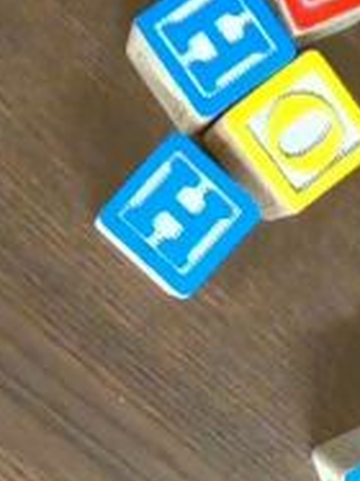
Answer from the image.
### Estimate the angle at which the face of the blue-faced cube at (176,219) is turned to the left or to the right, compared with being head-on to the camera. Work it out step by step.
Normal (right, down, forward): (0.13, -0.03, -0.99)
Result: 7 deg right

